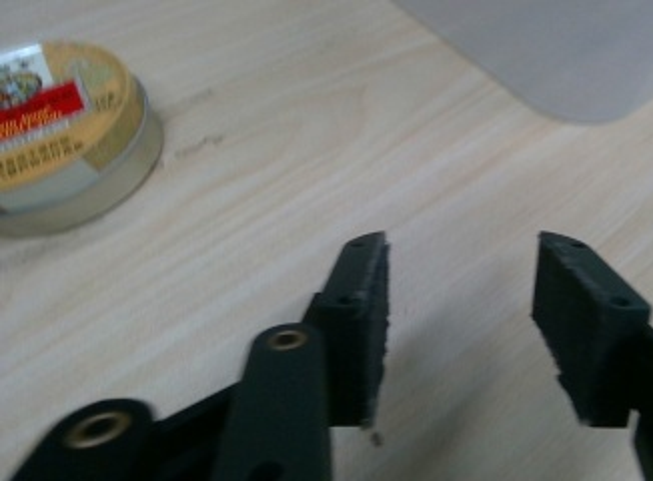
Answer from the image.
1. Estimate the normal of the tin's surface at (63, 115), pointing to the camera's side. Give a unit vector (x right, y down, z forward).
(-0.19, -0.51, -0.84)
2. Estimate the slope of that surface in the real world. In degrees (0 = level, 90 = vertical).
0°
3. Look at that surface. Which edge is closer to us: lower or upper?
The lower edge
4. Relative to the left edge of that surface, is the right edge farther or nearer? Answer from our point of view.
Nearer
